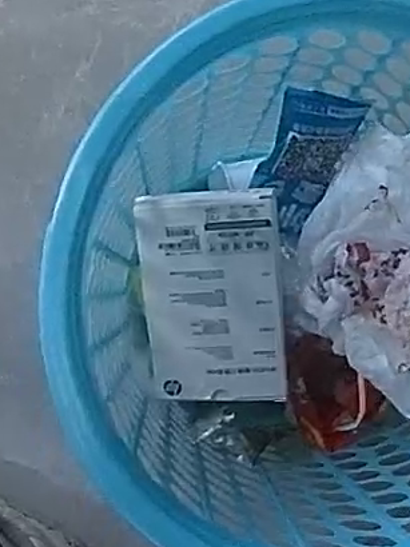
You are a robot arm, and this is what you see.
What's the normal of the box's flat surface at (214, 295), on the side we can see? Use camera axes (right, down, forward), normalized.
[-0.13, 0.30, -0.95]
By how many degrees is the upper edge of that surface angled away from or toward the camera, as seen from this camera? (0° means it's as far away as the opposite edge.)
Toward by 19°
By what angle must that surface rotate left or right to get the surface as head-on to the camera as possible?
Turn it right by 7°
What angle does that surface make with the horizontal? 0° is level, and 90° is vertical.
24°
